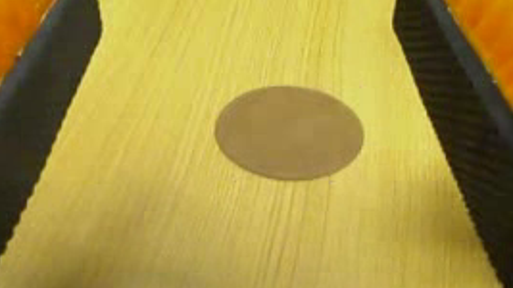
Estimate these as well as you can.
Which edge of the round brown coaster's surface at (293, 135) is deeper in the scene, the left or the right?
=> Right
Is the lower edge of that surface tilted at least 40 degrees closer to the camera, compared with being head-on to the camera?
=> No
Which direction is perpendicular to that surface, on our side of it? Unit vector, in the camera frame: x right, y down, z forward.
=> [0.16, -0.50, -0.85]
